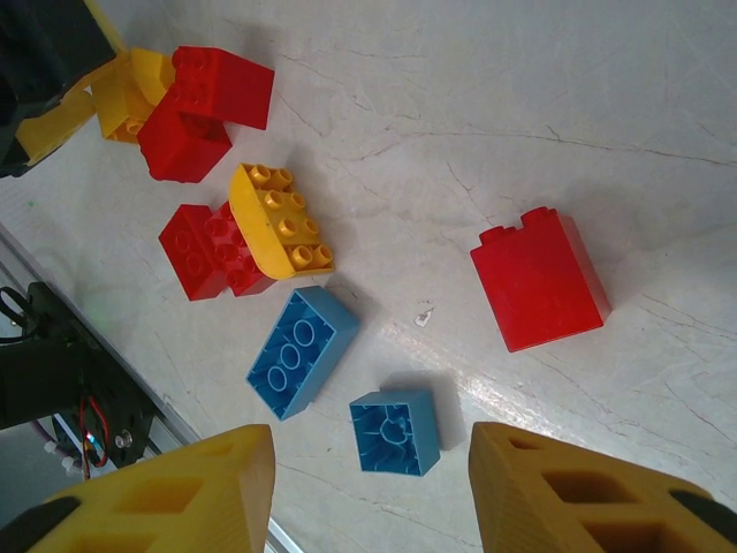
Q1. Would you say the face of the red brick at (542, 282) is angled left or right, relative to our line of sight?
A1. left

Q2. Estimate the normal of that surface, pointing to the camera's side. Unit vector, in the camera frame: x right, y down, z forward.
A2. (-0.54, 0.07, -0.84)

